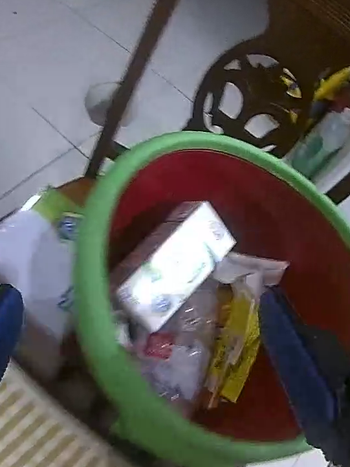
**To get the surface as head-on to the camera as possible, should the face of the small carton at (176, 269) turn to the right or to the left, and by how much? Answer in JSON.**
{"turn": "left", "degrees": 31}

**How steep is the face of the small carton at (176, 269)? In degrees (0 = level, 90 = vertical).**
29 degrees

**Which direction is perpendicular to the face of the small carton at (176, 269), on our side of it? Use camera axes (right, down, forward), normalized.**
(0.51, 0.04, -0.86)

